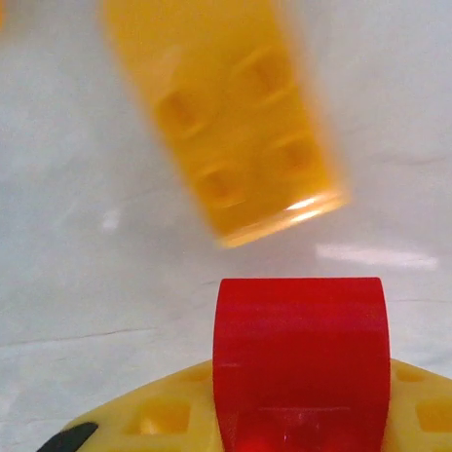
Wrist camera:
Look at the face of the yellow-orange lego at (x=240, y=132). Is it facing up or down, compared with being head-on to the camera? Down
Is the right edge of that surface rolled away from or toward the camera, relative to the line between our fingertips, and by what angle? 9° away
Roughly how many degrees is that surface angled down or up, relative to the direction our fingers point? 2° down
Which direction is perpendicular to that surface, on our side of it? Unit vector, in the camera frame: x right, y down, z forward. x=-0.01, y=0.44, z=-0.90
